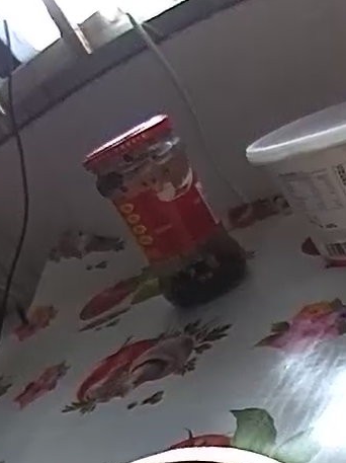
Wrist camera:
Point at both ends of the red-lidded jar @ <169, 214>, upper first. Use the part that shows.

<123, 133> and <215, 297>

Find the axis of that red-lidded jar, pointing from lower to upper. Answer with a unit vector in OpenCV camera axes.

(-0.47, -0.85, -0.21)

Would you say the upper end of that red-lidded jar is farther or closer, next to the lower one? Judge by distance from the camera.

closer

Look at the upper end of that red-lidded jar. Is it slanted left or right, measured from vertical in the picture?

left

